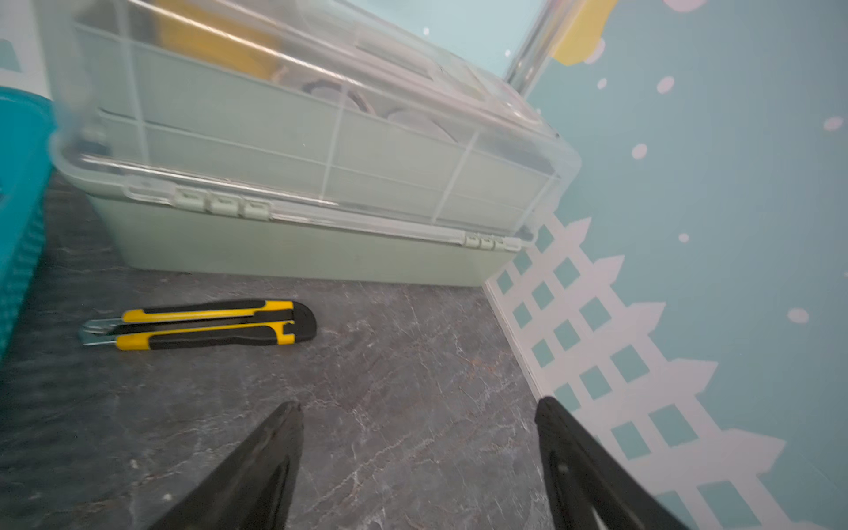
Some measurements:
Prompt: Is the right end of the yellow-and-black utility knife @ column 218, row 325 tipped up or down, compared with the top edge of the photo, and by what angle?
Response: up by 4°

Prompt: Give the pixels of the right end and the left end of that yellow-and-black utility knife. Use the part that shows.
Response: column 316, row 319 and column 78, row 334

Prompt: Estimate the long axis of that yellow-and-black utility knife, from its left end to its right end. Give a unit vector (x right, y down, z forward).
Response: x=0.87, y=0.01, z=0.49

